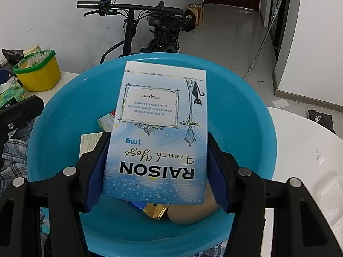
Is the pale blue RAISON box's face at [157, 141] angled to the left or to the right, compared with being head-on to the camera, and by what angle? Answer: 4 degrees right
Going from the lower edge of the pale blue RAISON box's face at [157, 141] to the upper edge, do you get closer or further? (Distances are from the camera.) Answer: further
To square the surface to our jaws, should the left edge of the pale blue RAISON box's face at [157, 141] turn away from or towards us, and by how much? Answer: turn it 2 degrees away from us
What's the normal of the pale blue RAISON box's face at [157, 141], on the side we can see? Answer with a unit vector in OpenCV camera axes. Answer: x=0.13, y=-0.27, z=-0.95
